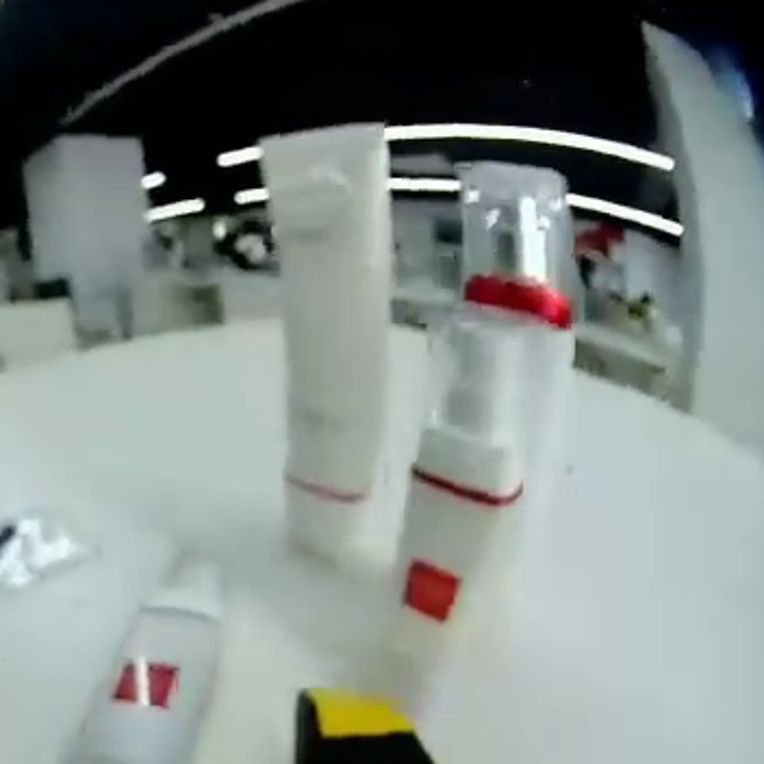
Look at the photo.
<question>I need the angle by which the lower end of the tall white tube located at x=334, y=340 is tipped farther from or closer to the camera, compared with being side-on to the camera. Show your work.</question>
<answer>Ends: lower x=319, y=561; upper x=317, y=122
Axis, upper to lower (right, down, forward): [-0.08, 0.98, 0.17]
Result: Farther by 7°</answer>
